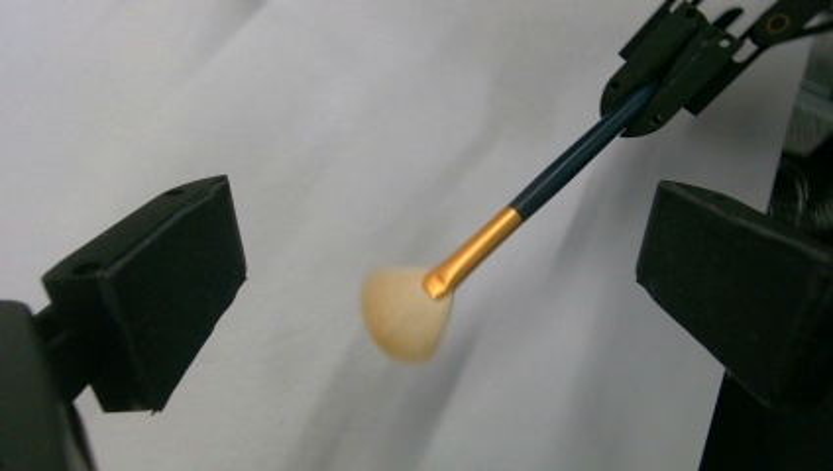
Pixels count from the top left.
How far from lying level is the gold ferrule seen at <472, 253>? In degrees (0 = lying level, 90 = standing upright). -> 24°
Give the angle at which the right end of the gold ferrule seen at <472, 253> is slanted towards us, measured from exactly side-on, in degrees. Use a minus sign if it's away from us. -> 2
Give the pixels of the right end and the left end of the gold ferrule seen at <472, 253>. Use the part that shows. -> <517, 212> and <429, 293>
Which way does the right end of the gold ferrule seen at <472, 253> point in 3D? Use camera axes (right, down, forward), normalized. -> x=0.72, y=-0.68, z=-0.11
